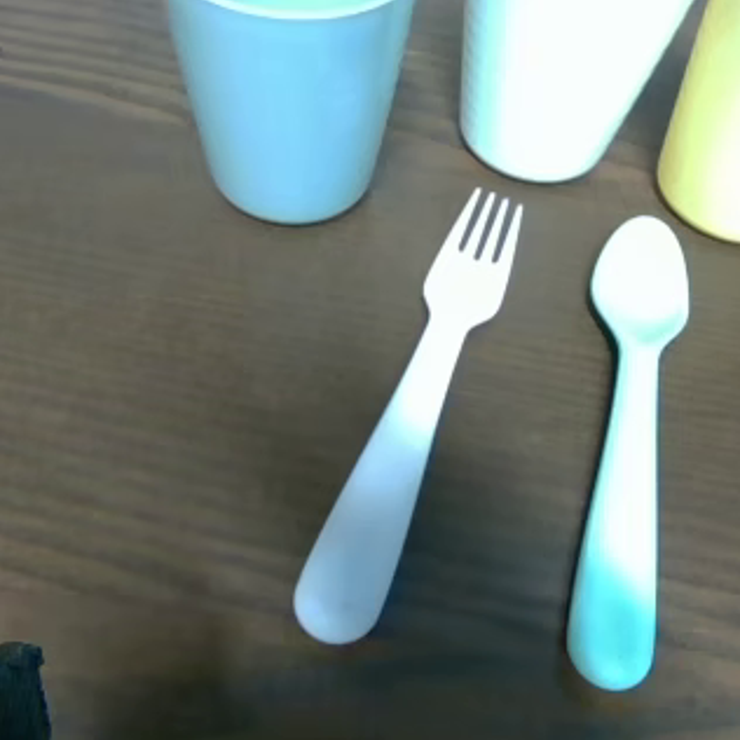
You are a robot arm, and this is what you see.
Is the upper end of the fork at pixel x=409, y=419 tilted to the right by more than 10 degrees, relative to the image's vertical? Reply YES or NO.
YES
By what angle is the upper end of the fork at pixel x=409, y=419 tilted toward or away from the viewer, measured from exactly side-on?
away by 36 degrees
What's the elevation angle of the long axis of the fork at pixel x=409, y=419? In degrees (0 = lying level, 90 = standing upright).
0 degrees
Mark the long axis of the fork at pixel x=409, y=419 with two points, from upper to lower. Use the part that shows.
x=495, y=195 and x=323, y=642
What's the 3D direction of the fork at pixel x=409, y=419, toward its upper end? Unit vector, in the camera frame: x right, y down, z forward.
(0.33, -0.75, 0.57)
